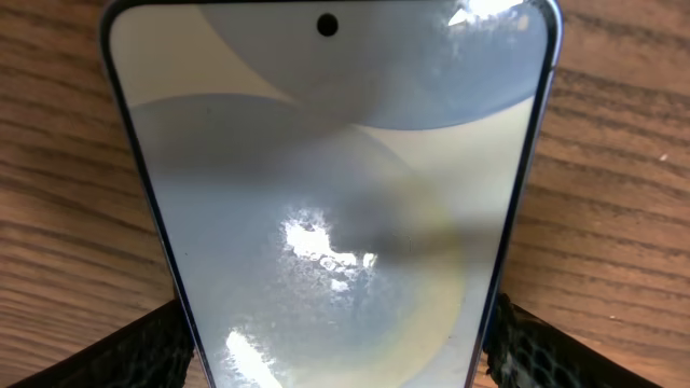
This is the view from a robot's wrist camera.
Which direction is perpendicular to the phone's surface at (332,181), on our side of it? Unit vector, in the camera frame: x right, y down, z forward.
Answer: [-0.01, 0.47, -0.88]
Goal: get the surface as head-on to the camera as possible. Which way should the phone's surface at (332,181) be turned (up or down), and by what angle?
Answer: Turn it 26° up.
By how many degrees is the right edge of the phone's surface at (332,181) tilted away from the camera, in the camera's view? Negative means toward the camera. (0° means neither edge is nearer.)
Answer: -3
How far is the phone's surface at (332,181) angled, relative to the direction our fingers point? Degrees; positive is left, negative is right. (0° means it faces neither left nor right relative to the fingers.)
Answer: 0
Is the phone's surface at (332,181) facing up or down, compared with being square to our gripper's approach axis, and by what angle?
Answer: 2° down.
